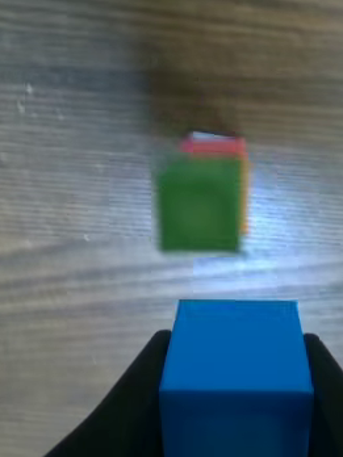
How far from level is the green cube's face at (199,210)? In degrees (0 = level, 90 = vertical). 7 deg
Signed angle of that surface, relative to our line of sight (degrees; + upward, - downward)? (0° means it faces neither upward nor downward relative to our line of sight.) -11
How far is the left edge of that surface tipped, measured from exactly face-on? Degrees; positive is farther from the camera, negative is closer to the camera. 6
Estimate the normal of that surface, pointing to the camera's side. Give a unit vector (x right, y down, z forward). [-0.17, 0.22, -0.96]
